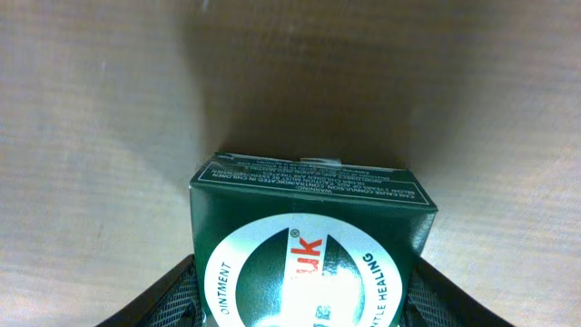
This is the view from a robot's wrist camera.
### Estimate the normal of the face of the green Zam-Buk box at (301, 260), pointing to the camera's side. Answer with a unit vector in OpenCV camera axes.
(-0.07, 0.34, -0.94)

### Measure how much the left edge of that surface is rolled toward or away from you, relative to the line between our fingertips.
away from me by 3 deg

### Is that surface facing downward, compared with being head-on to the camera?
yes

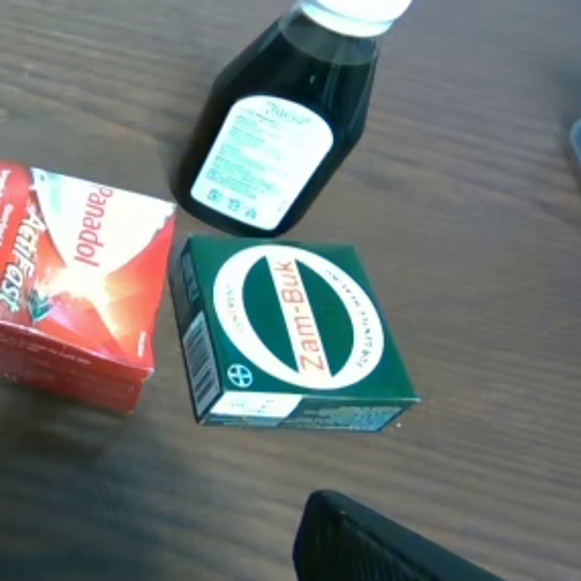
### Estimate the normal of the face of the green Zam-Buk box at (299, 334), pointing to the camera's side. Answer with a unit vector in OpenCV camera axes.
(0.40, -0.54, -0.74)

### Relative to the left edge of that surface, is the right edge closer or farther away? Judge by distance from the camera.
farther away

